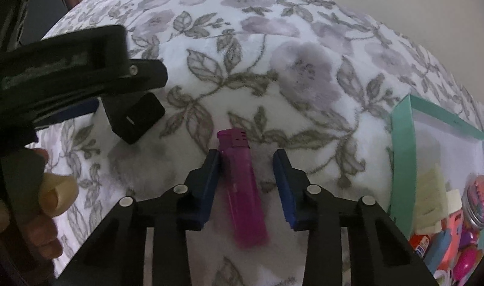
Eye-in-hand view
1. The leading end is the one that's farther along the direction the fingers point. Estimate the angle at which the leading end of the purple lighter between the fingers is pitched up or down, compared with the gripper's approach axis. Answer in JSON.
{"direction": "up", "degrees": 50}
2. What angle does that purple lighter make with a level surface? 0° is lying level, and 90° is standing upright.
6°
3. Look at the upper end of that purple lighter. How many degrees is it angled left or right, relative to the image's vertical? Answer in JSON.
{"direction": "left", "degrees": 12}
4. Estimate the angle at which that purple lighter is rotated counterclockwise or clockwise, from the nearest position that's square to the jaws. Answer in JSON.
{"direction": "counterclockwise", "degrees": 16}
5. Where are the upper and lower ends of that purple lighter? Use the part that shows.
(229, 128) and (255, 247)
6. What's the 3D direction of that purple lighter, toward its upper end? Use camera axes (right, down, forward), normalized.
x=-0.20, y=-0.95, z=0.23
